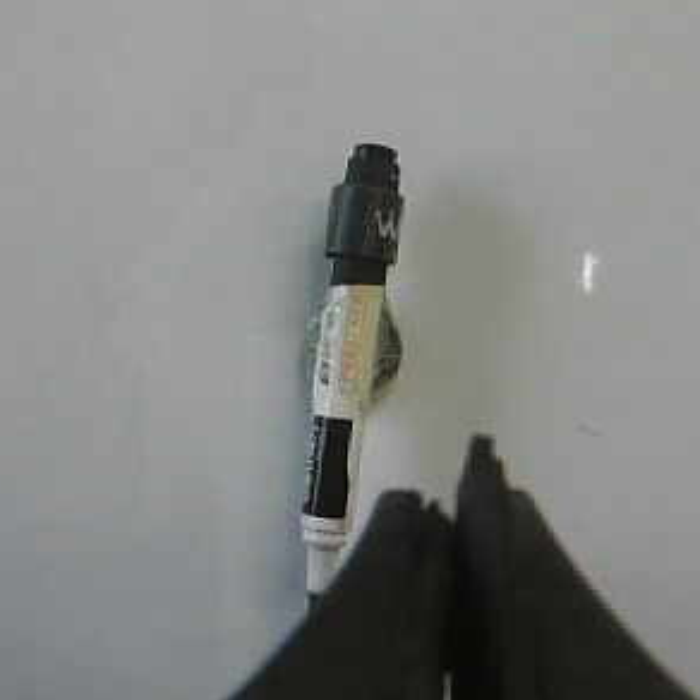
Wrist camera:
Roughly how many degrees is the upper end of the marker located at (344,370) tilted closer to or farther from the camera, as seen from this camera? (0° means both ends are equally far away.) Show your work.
Ends: upper (372,144); lower (314,603)
Axis, lower to upper (right, down, forward): [0.12, -0.99, -0.04]
Result: 3° closer.
